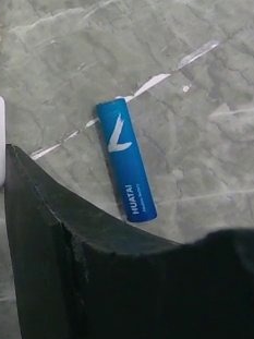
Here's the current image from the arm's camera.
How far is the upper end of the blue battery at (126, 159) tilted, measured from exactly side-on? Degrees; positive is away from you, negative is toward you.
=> -12
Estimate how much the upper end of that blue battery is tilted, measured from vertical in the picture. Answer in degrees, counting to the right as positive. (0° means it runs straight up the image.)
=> -16
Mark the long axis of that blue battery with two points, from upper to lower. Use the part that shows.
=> (109, 101) and (143, 221)
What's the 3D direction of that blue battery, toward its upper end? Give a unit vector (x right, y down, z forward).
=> x=-0.23, y=-0.95, z=-0.23
